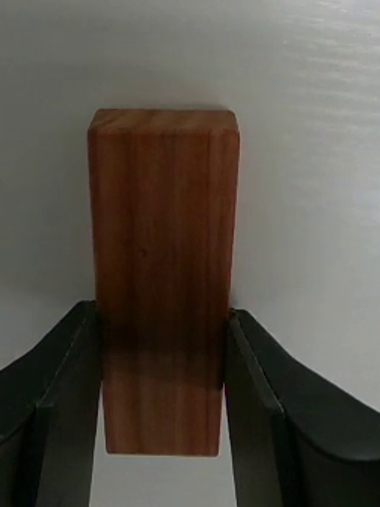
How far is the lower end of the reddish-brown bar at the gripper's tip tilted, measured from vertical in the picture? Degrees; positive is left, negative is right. 1
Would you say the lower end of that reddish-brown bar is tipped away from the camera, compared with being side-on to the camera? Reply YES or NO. YES
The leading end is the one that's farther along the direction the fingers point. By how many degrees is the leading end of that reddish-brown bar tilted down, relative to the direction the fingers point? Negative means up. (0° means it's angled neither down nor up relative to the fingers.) -69
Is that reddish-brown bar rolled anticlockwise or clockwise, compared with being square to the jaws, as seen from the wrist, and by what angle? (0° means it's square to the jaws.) 1° clockwise.
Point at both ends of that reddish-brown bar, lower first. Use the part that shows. <158, 454> and <161, 109>
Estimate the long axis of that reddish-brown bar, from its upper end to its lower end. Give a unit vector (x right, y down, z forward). x=-0.03, y=0.86, z=0.50
